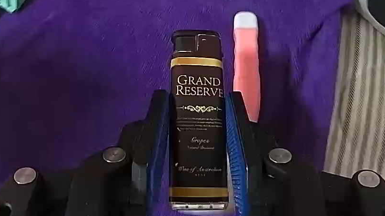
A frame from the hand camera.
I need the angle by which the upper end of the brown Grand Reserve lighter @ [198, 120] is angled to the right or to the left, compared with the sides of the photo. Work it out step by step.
Ends: upper [194, 30]; lower [201, 210]
Result: 2° left
